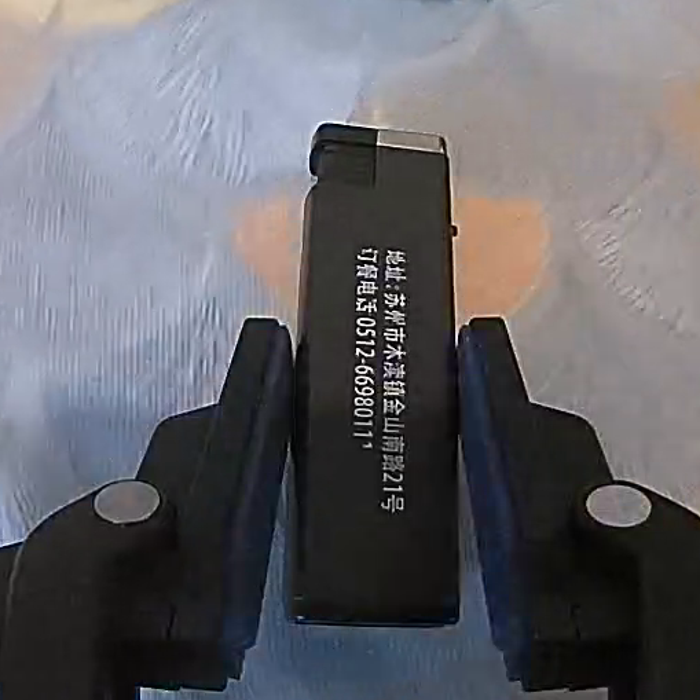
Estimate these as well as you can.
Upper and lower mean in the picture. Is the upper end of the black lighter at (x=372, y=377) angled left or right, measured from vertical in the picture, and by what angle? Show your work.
Ends: upper (x=366, y=123); lower (x=378, y=628)
Result: Left by 1°
